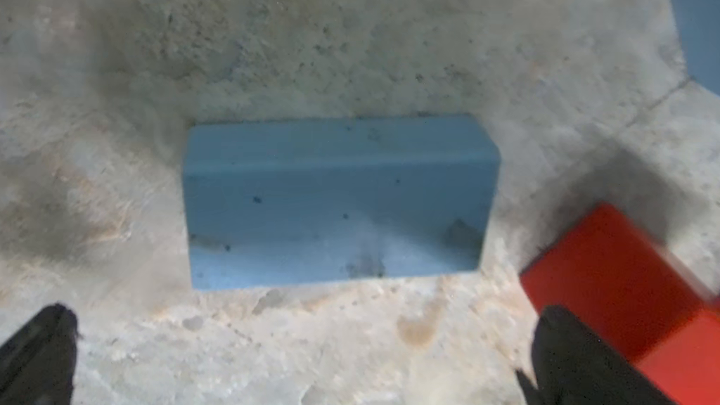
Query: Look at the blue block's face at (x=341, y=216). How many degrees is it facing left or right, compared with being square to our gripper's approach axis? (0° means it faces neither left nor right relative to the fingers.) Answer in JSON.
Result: {"direction": "right", "degrees": 5}
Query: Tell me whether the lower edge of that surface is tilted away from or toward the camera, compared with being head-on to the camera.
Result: away
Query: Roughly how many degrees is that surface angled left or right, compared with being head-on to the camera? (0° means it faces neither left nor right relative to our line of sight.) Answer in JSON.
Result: {"direction": "right", "degrees": 12}
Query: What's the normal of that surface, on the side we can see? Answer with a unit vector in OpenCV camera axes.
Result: (0.19, 0.64, -0.74)
